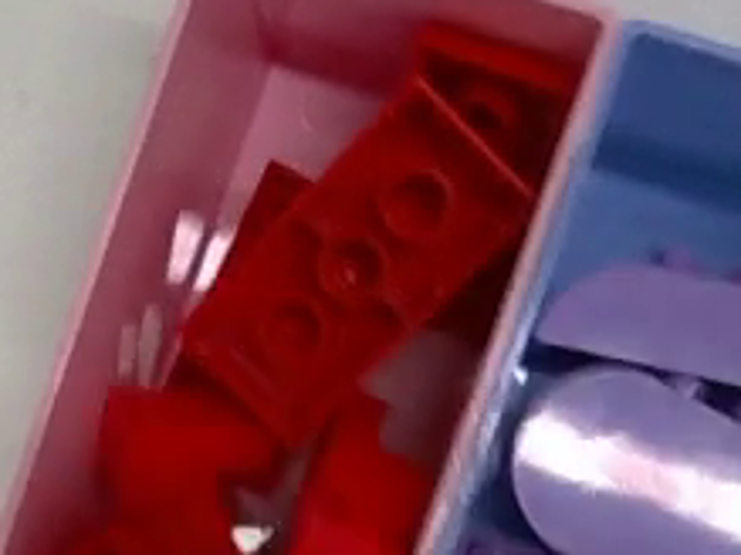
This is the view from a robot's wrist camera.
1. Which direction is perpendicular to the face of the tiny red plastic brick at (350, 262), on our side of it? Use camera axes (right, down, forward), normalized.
x=-0.09, y=-0.05, z=-0.99
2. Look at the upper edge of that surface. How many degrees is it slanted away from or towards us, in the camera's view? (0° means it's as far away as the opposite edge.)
away by 4 deg
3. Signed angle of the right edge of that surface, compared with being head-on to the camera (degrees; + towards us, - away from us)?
6
